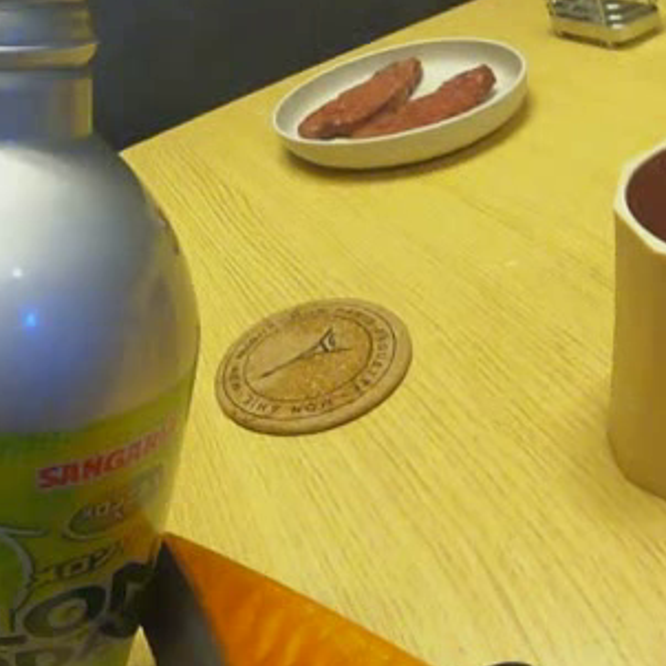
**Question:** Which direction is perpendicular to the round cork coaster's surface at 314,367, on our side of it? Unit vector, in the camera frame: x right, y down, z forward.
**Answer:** x=-0.26, y=-0.71, z=-0.66

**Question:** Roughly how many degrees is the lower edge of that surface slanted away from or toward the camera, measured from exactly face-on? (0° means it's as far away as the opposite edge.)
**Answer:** 45° toward

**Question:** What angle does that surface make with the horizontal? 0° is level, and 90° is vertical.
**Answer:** 1°

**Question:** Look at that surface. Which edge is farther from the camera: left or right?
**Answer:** Left

